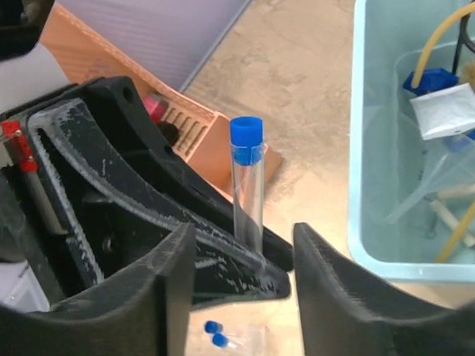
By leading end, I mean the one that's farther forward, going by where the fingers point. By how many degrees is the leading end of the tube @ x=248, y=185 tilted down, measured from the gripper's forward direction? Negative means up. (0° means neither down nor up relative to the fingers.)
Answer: -72
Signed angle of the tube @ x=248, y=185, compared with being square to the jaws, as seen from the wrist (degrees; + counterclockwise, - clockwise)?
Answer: 0
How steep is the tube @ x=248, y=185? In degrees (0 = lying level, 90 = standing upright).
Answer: 46 degrees
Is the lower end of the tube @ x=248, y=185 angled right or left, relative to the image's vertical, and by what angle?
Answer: 1 degree right
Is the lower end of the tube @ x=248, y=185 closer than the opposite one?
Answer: no
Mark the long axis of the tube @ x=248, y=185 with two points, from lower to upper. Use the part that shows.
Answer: x=249, y=254 and x=247, y=116
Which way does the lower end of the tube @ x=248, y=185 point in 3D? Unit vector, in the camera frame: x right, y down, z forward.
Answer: [0.02, 0.85, 0.52]
